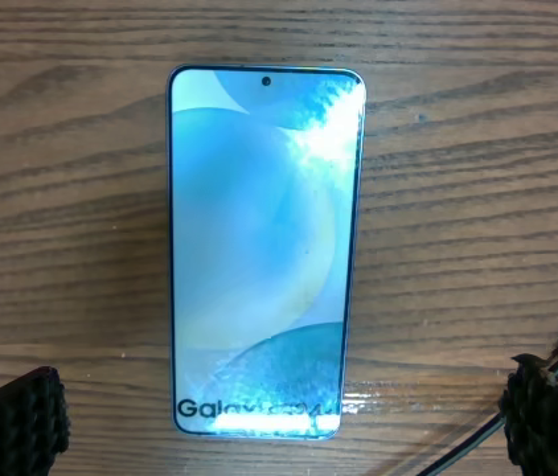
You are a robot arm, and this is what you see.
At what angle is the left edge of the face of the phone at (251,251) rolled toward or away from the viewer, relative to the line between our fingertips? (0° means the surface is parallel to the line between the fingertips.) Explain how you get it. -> Normal (right, down, forward): [0.01, 0.22, -0.98]
Line between the fingertips: [1.00, 0.01, 0.02]
Result: 0 degrees.
